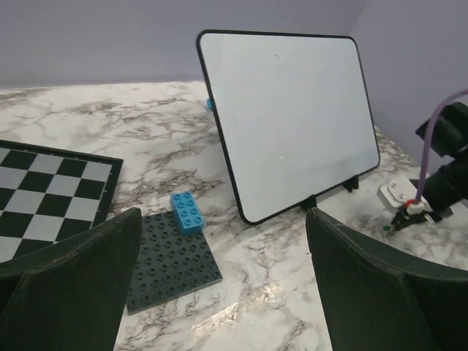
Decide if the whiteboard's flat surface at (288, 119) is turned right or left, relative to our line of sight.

Right

